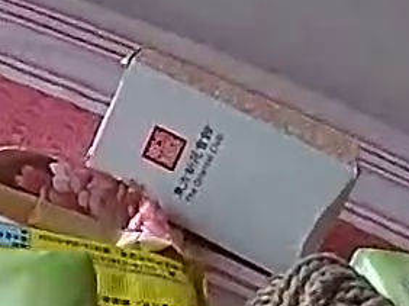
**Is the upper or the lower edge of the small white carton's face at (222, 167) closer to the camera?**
The upper edge.

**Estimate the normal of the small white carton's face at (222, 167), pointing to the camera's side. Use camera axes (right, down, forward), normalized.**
(-0.10, 0.20, -0.97)

